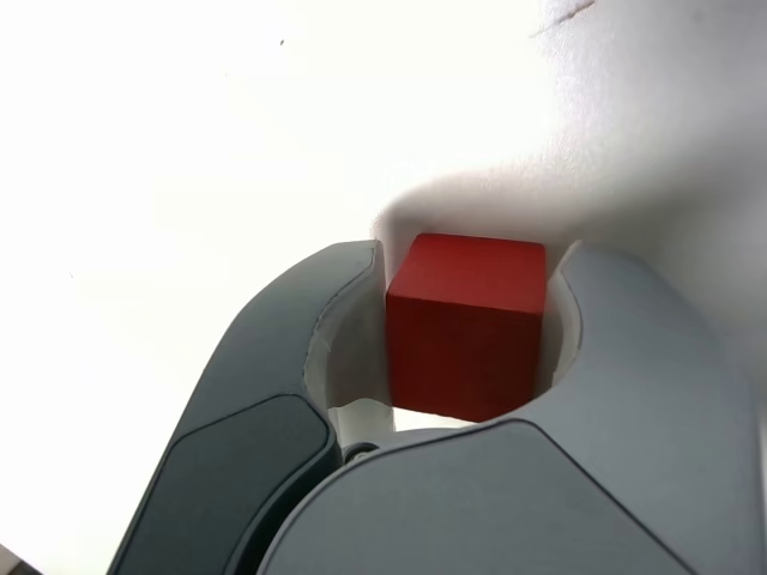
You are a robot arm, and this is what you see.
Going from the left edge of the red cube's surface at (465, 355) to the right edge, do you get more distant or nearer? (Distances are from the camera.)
nearer
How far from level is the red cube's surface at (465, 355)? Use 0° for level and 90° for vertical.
4 degrees
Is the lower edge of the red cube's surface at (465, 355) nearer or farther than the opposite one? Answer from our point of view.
farther
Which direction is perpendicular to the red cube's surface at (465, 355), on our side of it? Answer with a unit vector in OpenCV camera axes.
x=-0.29, y=0.44, z=-0.85
